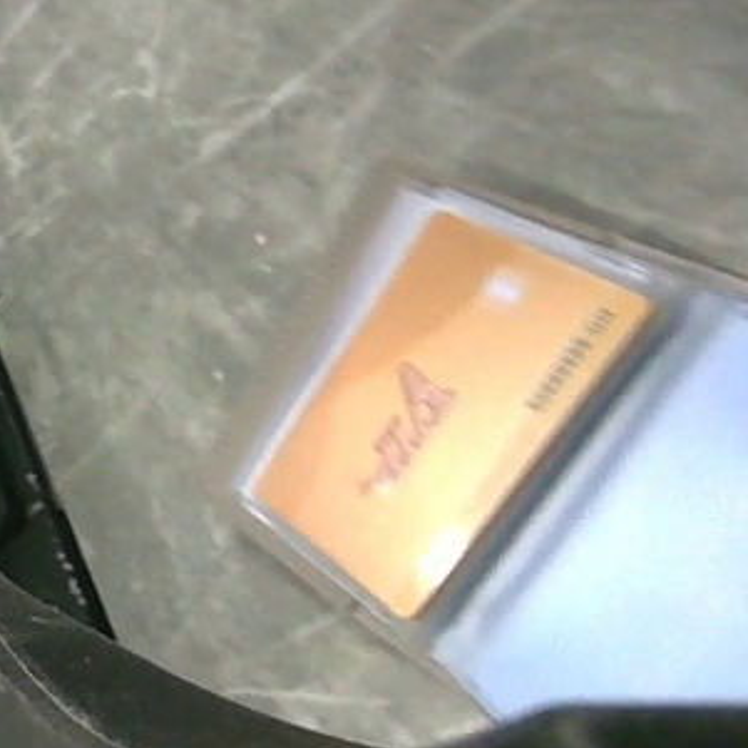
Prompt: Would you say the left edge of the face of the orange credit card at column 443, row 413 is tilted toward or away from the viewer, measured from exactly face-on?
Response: Away

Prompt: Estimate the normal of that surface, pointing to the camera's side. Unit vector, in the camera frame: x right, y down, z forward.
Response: x=-0.55, y=-0.17, z=-0.82

